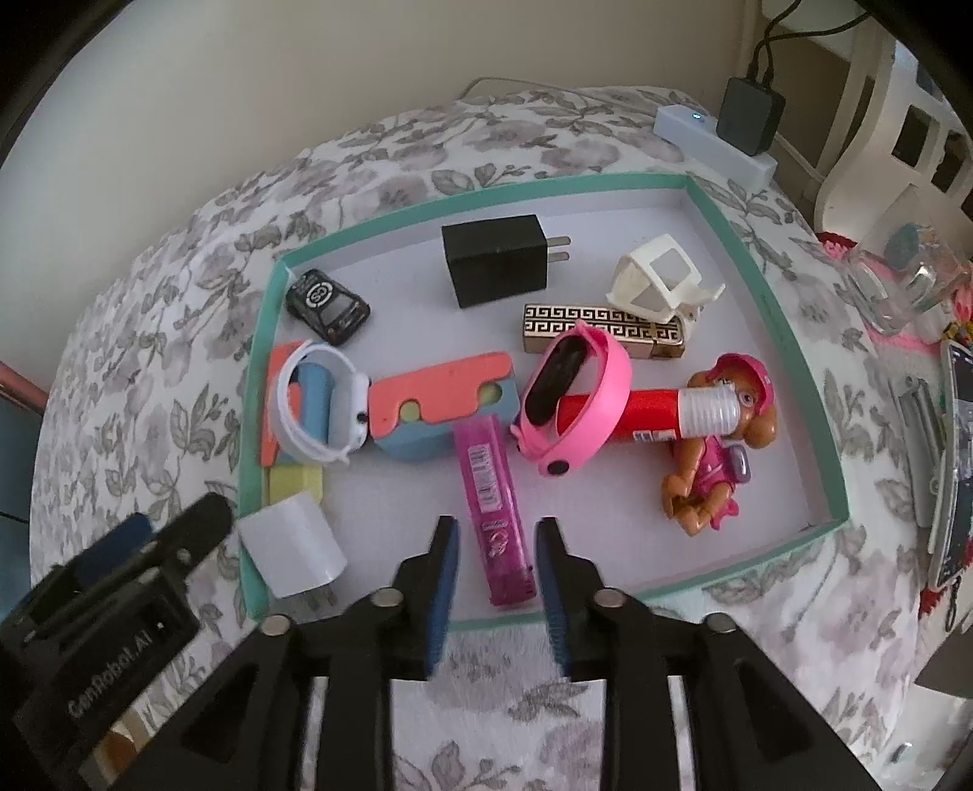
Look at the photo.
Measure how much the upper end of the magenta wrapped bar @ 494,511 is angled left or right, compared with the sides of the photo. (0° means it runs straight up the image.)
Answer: 11° left
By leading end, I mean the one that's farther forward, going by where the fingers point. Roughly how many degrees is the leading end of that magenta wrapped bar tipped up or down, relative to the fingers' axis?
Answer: 71° up
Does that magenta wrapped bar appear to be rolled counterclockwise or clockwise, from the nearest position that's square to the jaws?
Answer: counterclockwise
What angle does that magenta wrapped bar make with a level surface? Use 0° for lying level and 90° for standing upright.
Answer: 14°
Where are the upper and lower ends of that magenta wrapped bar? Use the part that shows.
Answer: 476,416 and 513,606
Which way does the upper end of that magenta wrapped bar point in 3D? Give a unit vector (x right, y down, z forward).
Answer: (-0.19, -0.97, 0.17)
